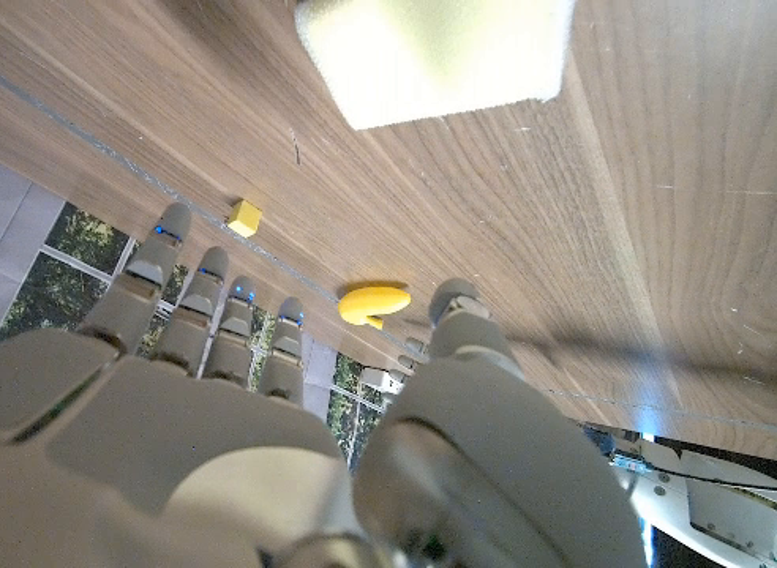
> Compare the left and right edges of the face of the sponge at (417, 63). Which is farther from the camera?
left
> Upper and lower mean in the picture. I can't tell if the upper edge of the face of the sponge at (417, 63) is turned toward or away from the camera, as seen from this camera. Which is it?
toward
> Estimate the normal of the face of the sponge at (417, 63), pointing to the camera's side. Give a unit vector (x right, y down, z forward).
x=-0.23, y=0.90, z=-0.38
